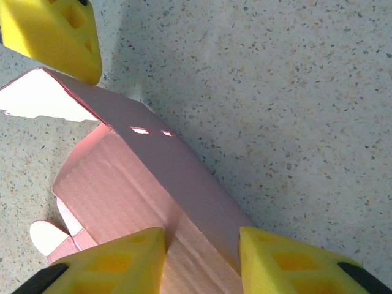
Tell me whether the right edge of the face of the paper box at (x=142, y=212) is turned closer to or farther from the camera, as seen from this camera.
closer to the camera
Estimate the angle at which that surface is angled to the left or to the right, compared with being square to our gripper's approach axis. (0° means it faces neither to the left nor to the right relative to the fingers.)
9° to the left
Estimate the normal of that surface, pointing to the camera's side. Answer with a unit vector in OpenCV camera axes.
[-0.16, 0.04, -0.99]
